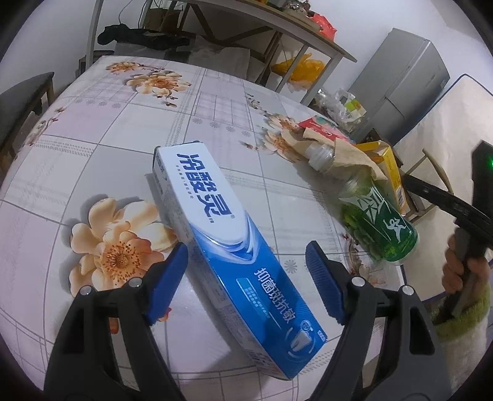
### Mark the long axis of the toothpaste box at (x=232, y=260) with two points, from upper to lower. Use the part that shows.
(x=168, y=142) and (x=309, y=367)

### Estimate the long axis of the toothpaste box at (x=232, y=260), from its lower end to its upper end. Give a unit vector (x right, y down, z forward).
[-0.53, -0.77, 0.35]

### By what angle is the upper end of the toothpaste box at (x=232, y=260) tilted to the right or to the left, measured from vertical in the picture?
32 degrees left

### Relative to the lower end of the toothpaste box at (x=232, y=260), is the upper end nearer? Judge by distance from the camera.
No

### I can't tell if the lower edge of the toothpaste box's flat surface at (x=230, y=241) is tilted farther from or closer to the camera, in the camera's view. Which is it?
Closer

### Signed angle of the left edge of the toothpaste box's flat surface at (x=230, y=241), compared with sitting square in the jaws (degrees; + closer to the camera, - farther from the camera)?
22

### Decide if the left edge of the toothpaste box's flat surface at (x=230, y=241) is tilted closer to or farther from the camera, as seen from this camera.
Closer

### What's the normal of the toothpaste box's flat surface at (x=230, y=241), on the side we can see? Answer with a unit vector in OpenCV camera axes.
[0.38, -0.57, -0.73]

